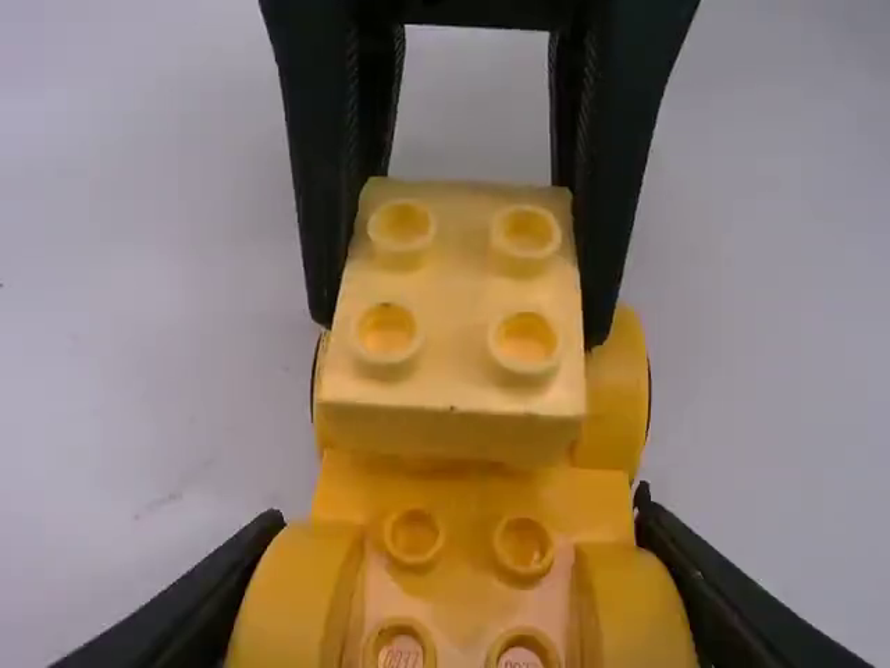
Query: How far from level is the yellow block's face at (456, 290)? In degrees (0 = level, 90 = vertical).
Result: 17 degrees
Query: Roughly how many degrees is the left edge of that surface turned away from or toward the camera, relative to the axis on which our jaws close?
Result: away from the camera by 3 degrees
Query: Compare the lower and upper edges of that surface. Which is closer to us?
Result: the lower edge
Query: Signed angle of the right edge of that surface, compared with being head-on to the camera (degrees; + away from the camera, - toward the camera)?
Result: -4
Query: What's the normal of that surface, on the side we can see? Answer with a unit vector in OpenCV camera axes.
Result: (-0.08, -0.37, -0.93)
